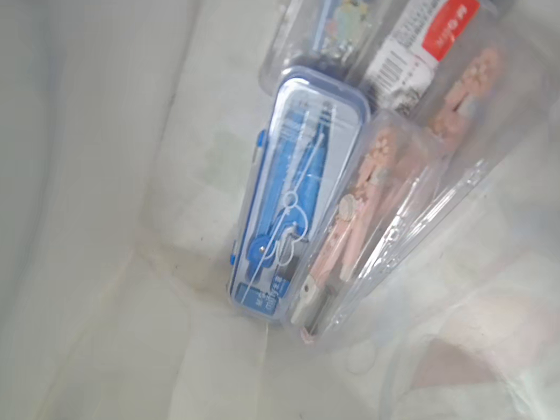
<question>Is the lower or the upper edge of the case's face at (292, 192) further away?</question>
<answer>Lower.</answer>
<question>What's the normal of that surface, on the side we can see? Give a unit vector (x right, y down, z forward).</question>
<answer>x=-0.20, y=0.44, z=-0.88</answer>
